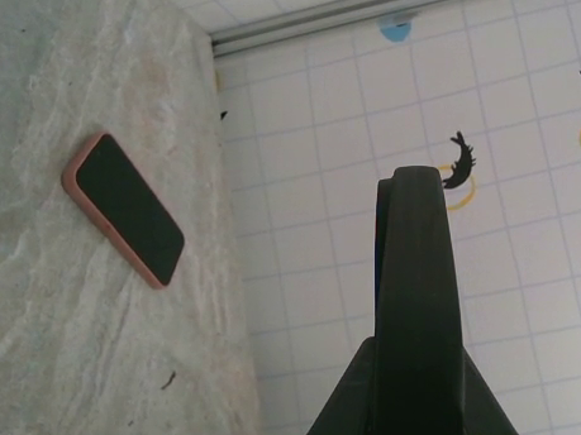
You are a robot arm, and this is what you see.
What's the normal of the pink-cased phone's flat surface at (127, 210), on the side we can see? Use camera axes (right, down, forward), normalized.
(0.93, -0.17, -0.34)
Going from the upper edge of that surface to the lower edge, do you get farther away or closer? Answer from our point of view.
Closer.
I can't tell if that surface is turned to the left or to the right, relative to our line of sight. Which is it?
To the right.
